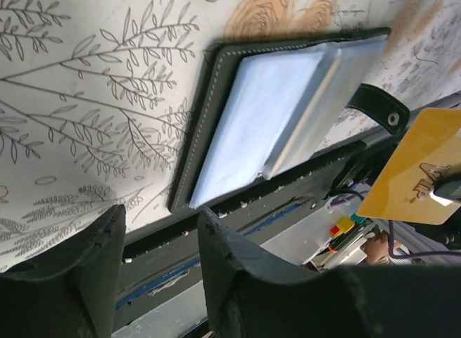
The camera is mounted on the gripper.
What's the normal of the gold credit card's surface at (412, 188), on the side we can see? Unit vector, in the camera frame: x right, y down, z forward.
[0.00, 0.66, -0.75]

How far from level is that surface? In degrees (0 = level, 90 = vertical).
43 degrees

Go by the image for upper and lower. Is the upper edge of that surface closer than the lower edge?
Yes

